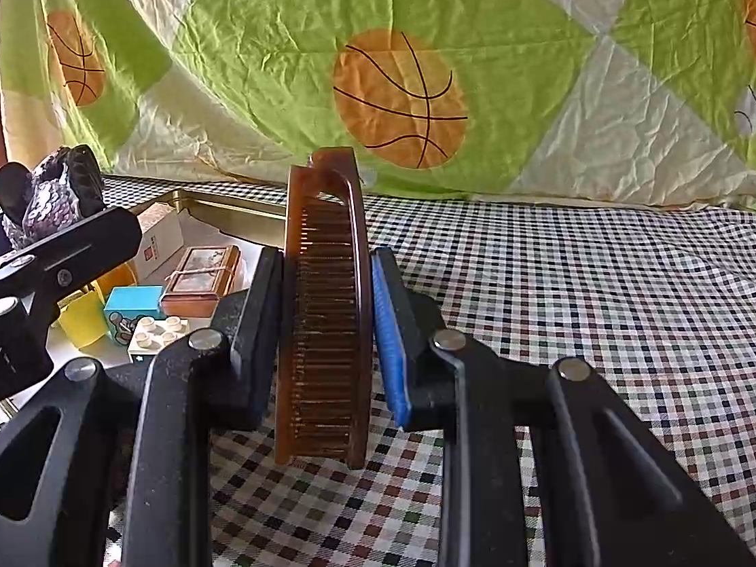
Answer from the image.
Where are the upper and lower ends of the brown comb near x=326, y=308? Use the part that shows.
x=330, y=147 and x=321, y=467
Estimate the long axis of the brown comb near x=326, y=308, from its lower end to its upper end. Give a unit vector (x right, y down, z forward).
[-0.03, -0.95, 0.30]
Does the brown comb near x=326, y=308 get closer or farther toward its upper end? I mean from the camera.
Farther
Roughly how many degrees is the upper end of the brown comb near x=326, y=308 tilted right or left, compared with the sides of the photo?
Right by 2°
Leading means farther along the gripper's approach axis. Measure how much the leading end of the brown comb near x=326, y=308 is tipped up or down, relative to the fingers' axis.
Up by 40°
